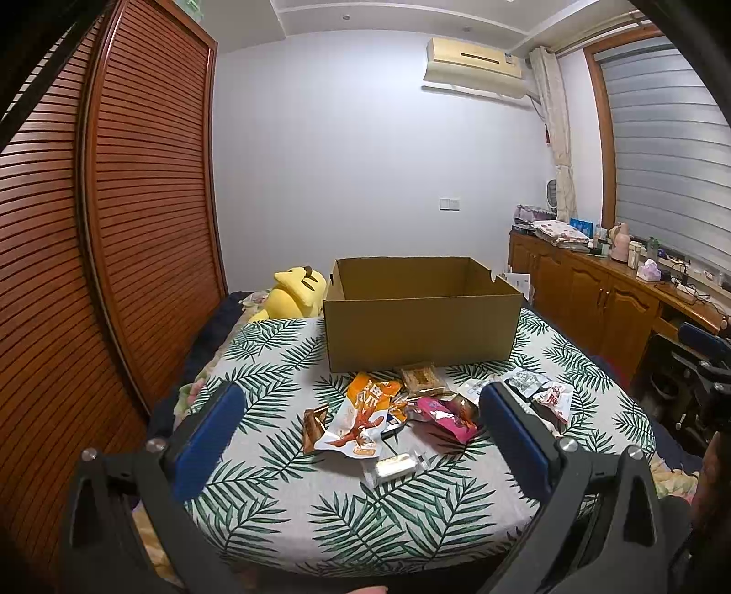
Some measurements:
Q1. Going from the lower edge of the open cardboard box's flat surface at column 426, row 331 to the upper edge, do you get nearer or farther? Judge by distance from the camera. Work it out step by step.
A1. Normal (right, down, forward): [0.04, 0.41, -0.91]
Result: nearer

